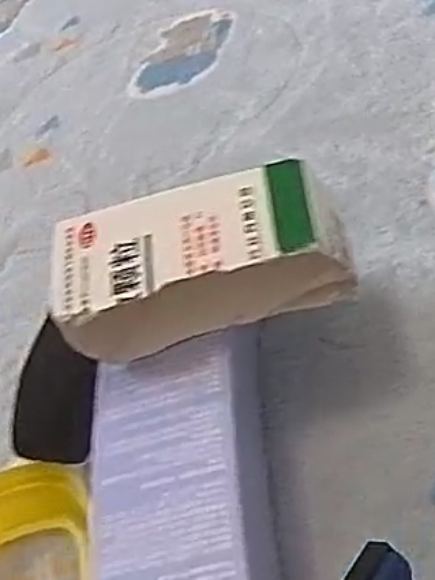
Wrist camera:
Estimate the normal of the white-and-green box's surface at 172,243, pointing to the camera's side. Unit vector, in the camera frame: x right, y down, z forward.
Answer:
(-0.24, -0.60, -0.76)
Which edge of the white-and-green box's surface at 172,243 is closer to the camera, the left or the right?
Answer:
right
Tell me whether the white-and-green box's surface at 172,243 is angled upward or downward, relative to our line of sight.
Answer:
up
